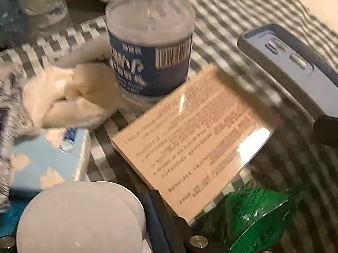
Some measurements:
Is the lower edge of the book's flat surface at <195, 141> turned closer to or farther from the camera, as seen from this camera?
closer
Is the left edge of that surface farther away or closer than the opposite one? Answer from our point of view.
closer
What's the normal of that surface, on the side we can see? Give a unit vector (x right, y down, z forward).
[0.08, -0.48, -0.87]
